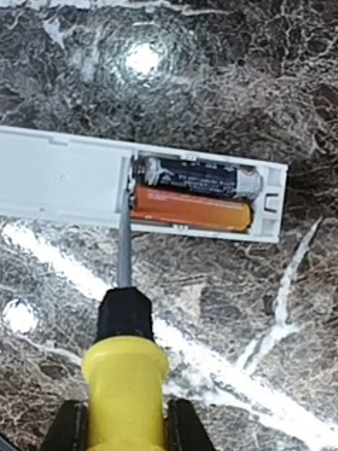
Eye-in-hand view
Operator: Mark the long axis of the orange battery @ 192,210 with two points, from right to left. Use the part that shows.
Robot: 251,218 and 133,202
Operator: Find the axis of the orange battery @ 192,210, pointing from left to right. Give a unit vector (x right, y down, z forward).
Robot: x=0.95, y=0.12, z=0.29
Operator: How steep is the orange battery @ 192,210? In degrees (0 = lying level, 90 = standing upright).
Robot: 33 degrees
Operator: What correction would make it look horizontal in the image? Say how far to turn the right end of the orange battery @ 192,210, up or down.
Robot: turn it 8 degrees up
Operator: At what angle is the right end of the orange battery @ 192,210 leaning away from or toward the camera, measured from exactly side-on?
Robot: 20 degrees away from the camera
